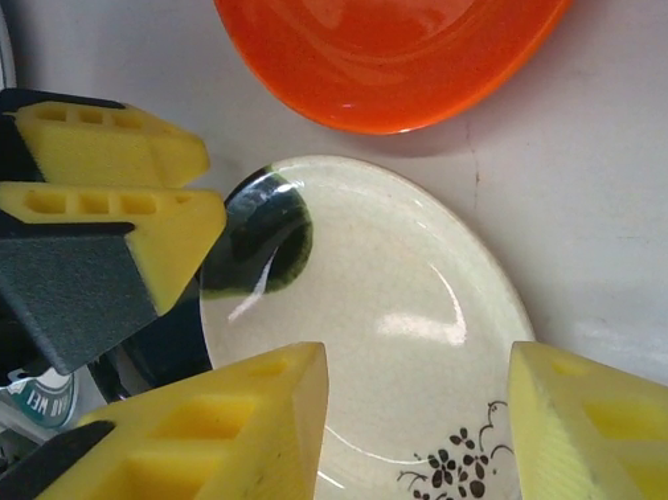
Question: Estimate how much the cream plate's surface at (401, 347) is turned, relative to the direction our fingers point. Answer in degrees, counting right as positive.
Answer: -33

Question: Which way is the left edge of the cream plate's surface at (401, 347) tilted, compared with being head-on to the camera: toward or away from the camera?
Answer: Away from the camera

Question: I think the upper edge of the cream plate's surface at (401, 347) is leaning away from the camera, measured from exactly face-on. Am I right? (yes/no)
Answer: No

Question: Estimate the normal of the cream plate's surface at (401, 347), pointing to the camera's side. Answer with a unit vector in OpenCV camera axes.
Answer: (-0.65, 0.25, -0.71)

